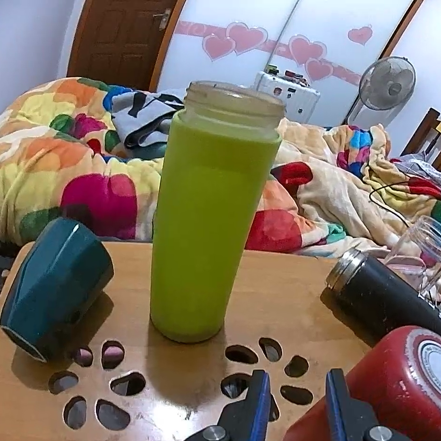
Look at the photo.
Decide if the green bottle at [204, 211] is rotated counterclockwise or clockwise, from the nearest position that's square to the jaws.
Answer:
Clockwise
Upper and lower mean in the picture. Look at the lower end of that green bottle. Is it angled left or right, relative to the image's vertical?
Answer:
Left
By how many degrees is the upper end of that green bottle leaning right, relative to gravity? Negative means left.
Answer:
-1
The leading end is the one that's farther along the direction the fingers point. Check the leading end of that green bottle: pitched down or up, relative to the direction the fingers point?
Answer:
Down
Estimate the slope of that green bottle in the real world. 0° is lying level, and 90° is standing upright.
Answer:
89 degrees
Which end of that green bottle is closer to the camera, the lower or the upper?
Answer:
Upper
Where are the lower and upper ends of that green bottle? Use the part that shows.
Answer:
[184, 342] and [239, 86]
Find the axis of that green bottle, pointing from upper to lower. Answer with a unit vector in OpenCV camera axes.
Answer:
[-0.20, 0.83, 0.51]
